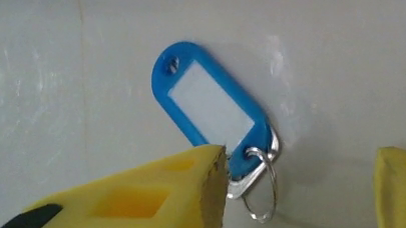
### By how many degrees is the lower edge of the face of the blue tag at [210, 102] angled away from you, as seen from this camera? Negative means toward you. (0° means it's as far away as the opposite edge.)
-5

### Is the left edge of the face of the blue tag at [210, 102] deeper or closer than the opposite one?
Deeper

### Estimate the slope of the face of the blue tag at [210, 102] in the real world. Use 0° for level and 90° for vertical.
1 degree

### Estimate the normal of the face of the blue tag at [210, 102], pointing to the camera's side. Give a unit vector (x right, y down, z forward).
(-0.60, -0.04, -0.80)

